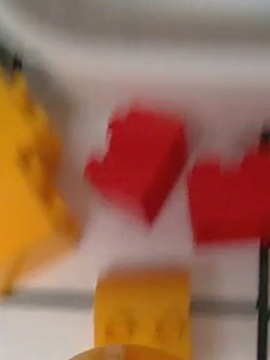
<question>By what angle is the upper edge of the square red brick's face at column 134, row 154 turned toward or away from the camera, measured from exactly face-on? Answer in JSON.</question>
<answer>{"direction": "away", "degrees": 19}</answer>
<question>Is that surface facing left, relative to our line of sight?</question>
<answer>Yes.</answer>
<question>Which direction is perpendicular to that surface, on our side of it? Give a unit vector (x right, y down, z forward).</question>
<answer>x=-0.16, y=-0.28, z=-0.95</answer>
